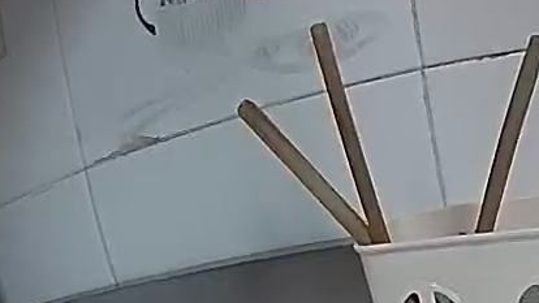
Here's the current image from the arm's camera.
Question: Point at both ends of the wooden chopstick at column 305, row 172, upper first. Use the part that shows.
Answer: column 241, row 102 and column 369, row 243

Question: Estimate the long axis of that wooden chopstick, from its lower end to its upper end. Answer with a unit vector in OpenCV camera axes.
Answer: (-0.68, -0.73, -0.10)

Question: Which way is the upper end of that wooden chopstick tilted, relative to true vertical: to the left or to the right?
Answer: Left.

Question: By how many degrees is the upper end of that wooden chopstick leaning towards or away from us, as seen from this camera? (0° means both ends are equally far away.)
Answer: Towards by 9°.

